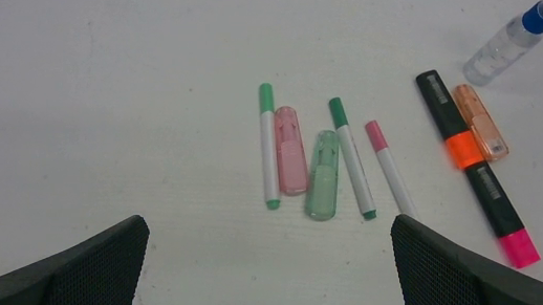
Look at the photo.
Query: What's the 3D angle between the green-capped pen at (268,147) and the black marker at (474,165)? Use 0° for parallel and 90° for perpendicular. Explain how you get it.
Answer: Ends: lower (271,209); upper (265,83)
Axis, upper to lower (right, down, forward): (0.05, 0.95, -0.30)
Other ends: upper (423,72); lower (528,266)
Other axis, lower to upper: (-0.39, -0.88, 0.26)
Result: 20 degrees
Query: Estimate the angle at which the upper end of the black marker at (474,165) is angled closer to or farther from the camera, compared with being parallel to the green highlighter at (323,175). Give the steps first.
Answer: Ends: upper (423,72); lower (528,266)
Axis, lower to upper (right, down, forward): (-0.39, -0.88, 0.26)
Other ends: upper (328,130); lower (319,220)
Other axis, lower to upper: (0.13, -0.92, 0.37)
Result: 19 degrees closer
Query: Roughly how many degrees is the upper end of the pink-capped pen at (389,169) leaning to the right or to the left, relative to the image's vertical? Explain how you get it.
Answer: Ends: upper (369,121); lower (409,218)
Result: 22 degrees left
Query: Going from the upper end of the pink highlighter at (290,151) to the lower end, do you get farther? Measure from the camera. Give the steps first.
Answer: Ends: lower (295,195); upper (284,106)
Axis, upper to lower (right, down, forward): (0.10, 0.93, -0.36)
Result: Nope
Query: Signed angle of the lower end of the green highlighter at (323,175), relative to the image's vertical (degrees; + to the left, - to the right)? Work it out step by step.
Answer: Ends: lower (319,220); upper (328,130)
Result: 6
